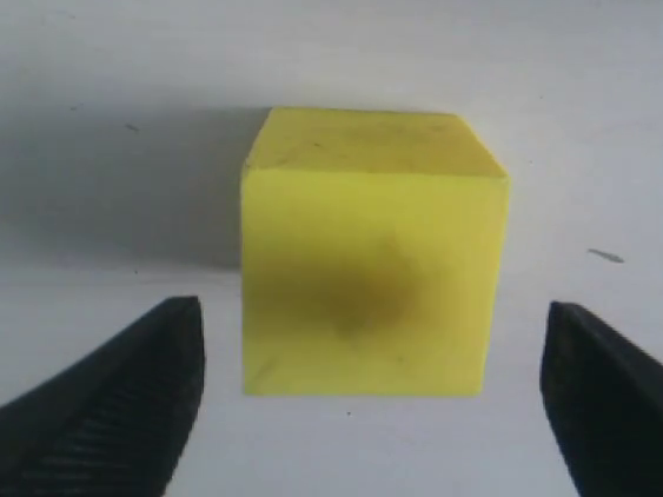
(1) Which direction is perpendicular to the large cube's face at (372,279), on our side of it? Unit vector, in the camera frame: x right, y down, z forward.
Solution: [0.00, 0.44, -0.90]
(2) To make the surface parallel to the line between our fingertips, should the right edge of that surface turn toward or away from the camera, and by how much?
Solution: turn it toward the camera by 4 deg
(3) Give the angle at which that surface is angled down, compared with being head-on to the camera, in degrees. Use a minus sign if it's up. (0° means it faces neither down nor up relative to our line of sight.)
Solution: 29
